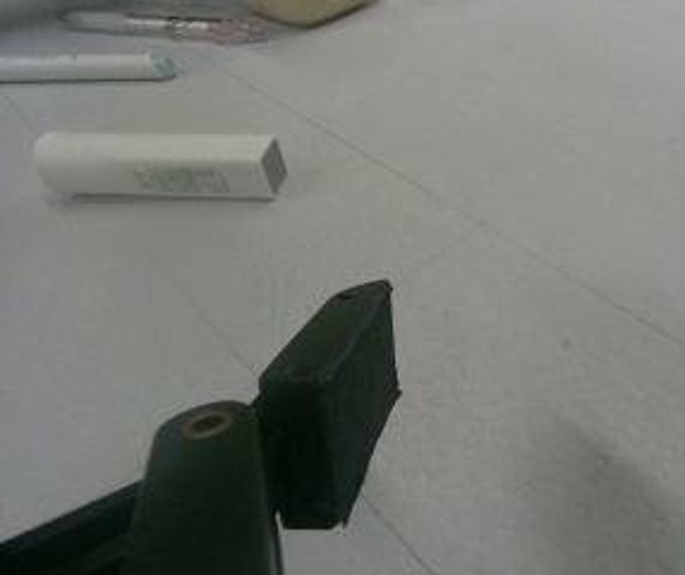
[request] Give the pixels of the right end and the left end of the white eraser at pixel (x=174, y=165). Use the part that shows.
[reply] (x=286, y=168) and (x=34, y=160)
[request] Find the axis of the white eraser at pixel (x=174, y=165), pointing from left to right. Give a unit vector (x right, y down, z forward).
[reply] (0.96, 0.03, -0.29)
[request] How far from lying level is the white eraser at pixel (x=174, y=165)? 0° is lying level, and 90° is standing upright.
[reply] 3°.
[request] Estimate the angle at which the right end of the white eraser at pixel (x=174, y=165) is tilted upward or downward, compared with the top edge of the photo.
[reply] Downward by 2°.
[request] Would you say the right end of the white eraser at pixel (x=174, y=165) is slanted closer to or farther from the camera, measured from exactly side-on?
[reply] Closer to the camera.
